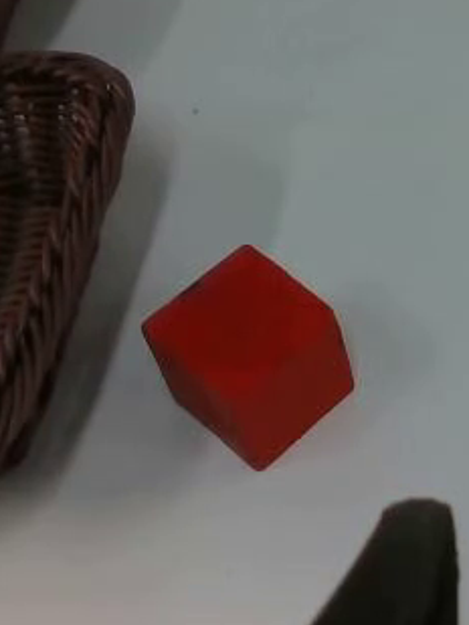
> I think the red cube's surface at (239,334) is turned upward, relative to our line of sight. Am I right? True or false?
True
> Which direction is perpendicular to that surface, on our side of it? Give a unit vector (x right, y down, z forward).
(-0.17, -0.56, -0.81)
